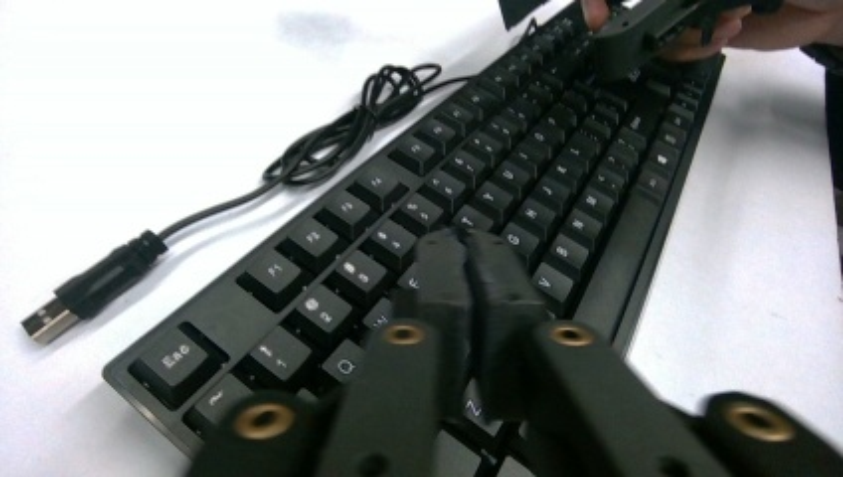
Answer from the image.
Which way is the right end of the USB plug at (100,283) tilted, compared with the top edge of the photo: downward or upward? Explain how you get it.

Ends: right (159,238); left (29,336)
Result: Up

